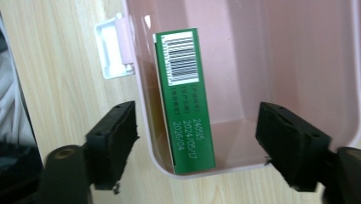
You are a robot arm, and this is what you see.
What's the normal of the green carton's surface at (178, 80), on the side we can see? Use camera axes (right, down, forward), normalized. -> x=0.01, y=0.15, z=-0.99
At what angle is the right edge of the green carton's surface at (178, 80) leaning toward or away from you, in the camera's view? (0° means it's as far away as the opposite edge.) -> 0 degrees
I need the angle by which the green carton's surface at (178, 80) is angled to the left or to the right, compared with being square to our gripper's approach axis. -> 0 degrees
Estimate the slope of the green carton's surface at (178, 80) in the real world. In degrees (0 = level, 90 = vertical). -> 3 degrees
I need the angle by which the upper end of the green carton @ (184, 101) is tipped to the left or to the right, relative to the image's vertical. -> Left by 8 degrees
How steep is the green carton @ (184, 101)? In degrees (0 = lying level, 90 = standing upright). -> 3 degrees
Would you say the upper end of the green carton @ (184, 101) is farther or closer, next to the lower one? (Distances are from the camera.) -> Closer
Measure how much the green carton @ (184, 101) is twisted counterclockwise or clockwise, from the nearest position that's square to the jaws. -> CCW by 9 degrees
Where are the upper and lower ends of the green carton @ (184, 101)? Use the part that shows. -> (173, 30) and (195, 172)
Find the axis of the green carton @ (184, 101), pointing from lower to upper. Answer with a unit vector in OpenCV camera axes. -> x=-0.15, y=-0.97, z=-0.17
